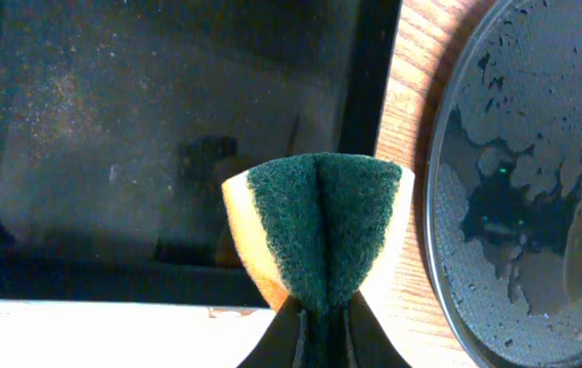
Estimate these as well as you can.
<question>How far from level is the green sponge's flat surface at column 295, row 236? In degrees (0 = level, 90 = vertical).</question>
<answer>31°</answer>
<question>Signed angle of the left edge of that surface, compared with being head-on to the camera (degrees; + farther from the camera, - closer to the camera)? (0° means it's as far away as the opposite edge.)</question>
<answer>3</answer>
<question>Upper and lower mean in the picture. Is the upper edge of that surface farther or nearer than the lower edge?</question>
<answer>farther</answer>
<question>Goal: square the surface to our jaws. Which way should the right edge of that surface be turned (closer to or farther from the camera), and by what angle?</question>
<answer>turn it 2° closer to the camera</answer>
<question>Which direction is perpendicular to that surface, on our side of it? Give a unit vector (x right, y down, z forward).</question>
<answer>[-0.05, -0.38, -0.92]</answer>
